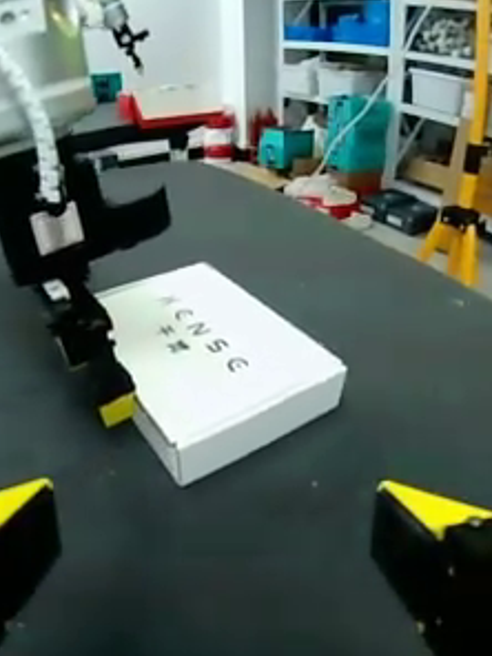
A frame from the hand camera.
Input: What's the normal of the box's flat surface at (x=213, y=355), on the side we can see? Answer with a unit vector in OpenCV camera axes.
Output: [0.02, -0.81, -0.58]
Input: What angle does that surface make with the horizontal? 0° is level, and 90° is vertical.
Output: 1°
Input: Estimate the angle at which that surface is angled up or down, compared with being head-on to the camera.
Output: 51° up
